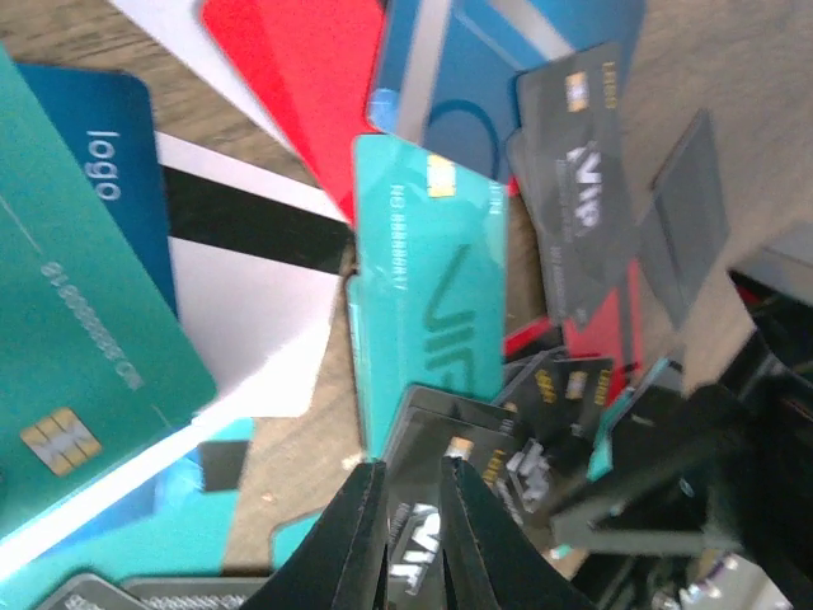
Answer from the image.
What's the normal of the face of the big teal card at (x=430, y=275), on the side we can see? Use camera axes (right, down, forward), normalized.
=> (0.62, 0.21, -0.75)
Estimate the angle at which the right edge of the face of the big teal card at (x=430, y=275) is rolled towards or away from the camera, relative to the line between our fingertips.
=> 39° away
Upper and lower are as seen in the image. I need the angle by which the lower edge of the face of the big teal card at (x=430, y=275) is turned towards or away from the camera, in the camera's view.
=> 13° away
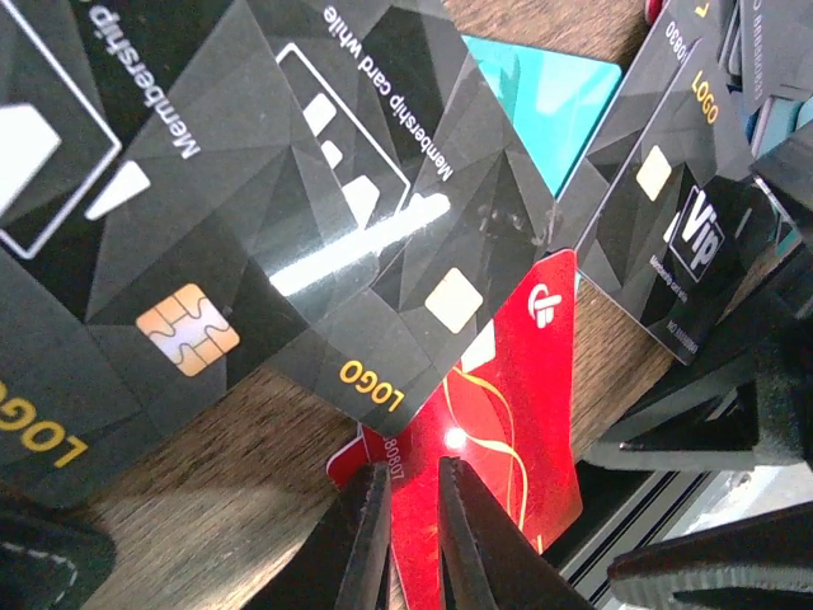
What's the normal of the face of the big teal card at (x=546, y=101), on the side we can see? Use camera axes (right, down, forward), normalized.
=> (0.54, 0.37, -0.75)
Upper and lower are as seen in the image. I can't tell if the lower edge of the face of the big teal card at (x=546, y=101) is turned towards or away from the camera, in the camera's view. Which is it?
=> away
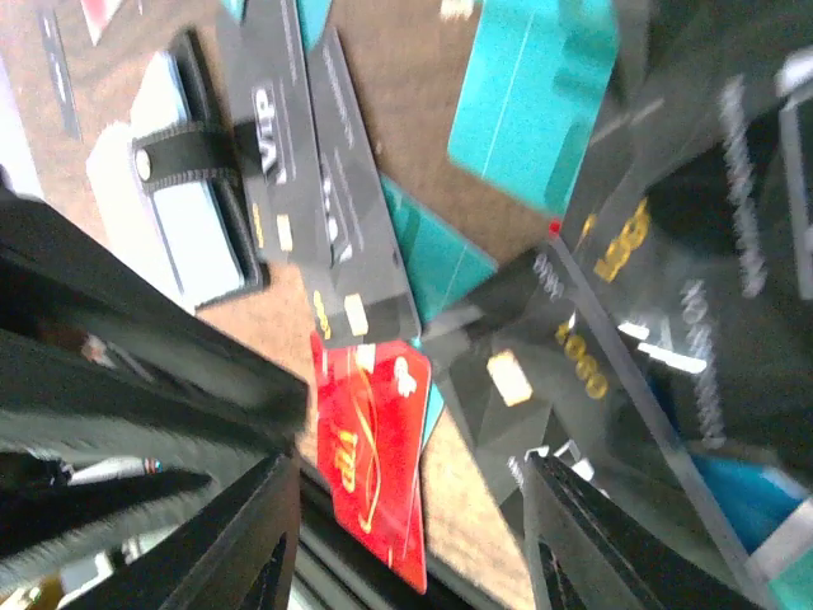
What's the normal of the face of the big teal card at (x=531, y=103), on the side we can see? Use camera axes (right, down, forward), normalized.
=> (-0.77, 0.27, -0.57)
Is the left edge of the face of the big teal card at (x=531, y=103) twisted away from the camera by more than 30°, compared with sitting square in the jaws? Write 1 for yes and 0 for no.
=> 1
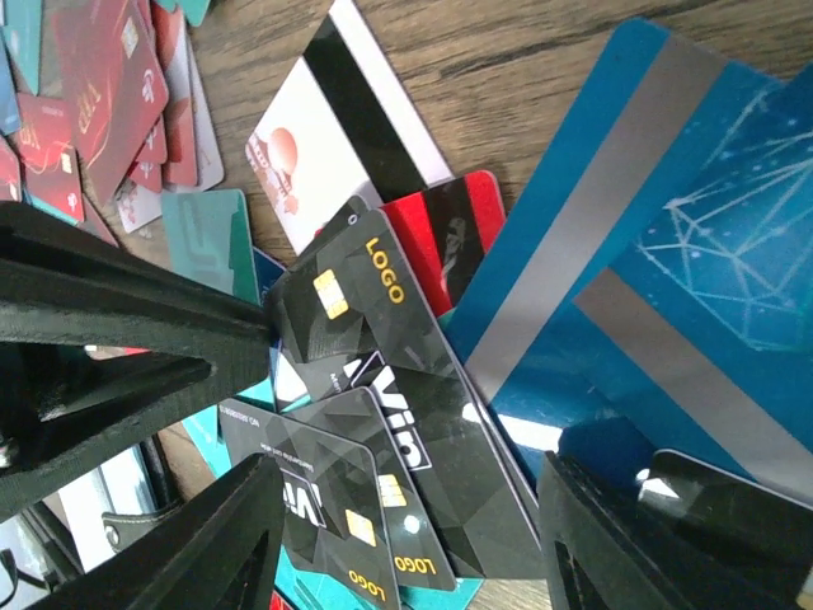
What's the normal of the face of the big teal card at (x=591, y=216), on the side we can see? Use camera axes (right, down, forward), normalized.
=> (-0.64, 0.21, -0.74)
